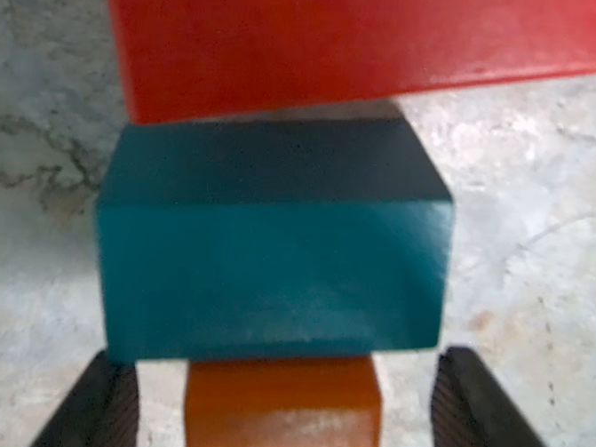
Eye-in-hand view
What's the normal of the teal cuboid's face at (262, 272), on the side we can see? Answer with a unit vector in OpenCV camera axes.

(0.07, 0.51, -0.86)

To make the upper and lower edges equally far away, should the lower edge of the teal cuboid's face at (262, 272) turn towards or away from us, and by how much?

turn it 35° towards us

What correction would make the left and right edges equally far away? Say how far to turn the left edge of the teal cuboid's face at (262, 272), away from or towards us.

turn it 1° away from us

